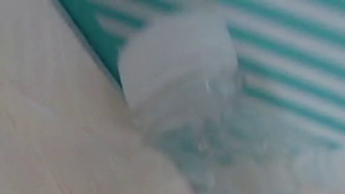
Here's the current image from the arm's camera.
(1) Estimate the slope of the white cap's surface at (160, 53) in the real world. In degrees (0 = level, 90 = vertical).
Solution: 71°
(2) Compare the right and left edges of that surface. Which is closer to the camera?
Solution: right
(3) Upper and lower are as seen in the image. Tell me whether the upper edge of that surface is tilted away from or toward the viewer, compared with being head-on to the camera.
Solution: away
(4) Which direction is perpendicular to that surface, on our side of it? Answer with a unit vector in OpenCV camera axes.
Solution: x=-0.31, y=-0.40, z=-0.86
